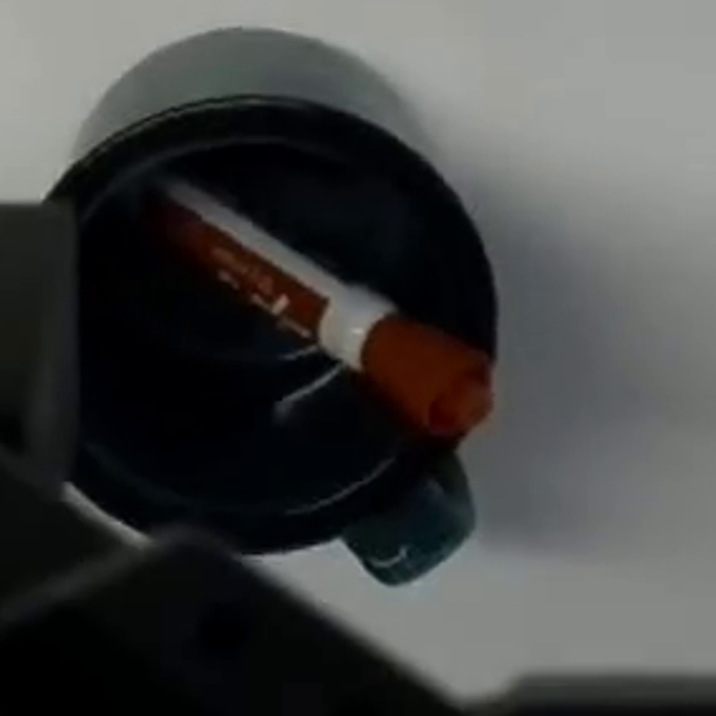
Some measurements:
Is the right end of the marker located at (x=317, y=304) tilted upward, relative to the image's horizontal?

No

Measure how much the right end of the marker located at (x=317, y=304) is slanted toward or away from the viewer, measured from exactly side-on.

33° toward the viewer

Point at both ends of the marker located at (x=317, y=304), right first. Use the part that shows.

(x=487, y=415) and (x=152, y=195)

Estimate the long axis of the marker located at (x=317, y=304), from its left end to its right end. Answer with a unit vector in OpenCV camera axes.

(0.71, 0.47, -0.52)

